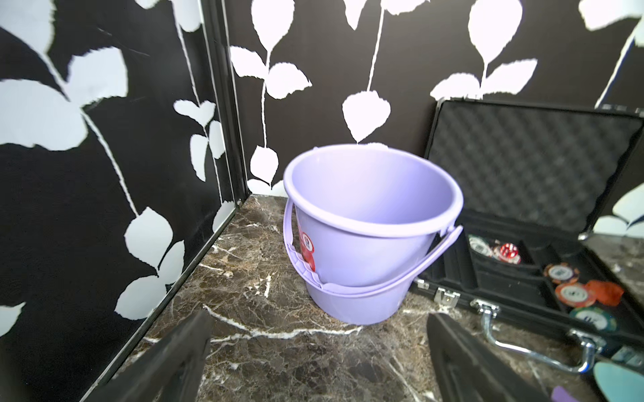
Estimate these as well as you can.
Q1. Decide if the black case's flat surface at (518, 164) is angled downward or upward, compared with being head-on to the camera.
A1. down

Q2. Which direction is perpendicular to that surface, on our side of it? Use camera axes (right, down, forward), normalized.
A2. x=-0.35, y=0.32, z=-0.88

